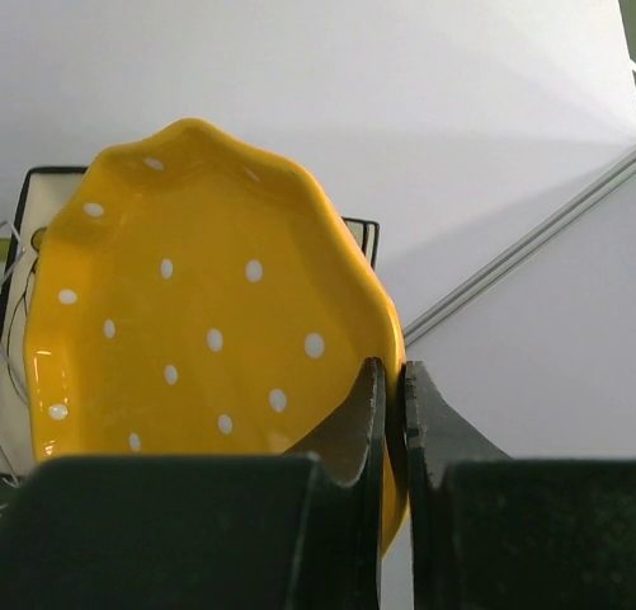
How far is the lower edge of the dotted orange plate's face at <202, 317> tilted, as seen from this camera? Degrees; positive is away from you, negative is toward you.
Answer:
-3
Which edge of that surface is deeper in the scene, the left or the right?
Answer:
the left edge
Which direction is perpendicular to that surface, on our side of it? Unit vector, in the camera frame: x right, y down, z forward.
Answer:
x=-0.55, y=-0.06, z=-0.83
